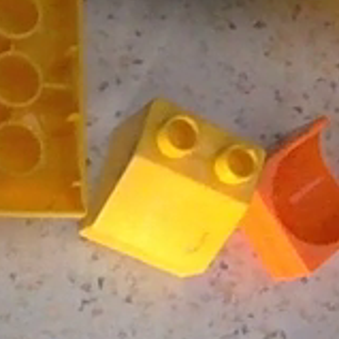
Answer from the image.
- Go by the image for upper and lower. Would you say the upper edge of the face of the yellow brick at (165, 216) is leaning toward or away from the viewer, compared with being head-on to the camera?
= toward
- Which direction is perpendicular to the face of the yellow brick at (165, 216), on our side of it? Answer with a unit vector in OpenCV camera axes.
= [0.01, 0.52, -0.85]
